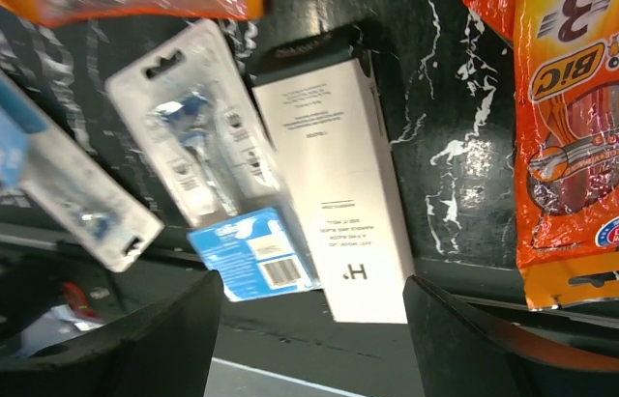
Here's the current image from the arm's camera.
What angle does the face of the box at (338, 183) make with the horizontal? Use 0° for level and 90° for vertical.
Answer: 2 degrees.
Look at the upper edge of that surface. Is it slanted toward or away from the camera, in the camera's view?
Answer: Toward the camera.
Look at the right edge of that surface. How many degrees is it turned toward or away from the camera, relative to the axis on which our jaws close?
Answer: Toward the camera by 20 degrees.
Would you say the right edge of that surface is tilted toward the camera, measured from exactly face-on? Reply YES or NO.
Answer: YES
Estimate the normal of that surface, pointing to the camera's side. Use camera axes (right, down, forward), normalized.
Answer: [-0.35, 0.46, -0.82]
